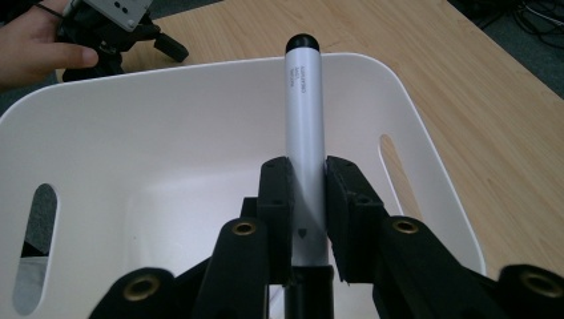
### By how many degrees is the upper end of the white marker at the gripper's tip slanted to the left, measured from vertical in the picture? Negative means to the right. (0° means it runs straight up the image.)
2

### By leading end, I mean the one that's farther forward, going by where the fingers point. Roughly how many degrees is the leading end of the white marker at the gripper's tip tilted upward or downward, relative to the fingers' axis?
up by 58°

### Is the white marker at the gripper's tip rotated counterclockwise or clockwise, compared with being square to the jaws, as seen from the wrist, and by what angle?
CCW by 1°

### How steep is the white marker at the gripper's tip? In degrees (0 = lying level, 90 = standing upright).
14°

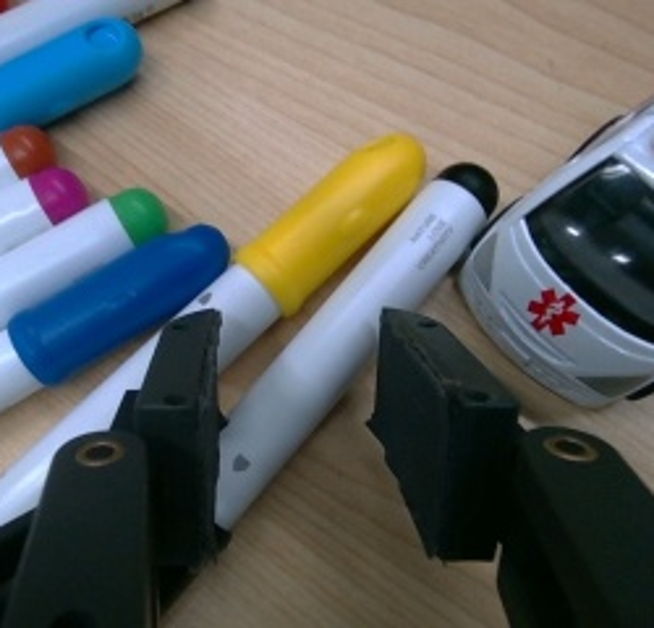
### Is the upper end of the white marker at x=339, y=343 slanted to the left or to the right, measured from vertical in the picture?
right

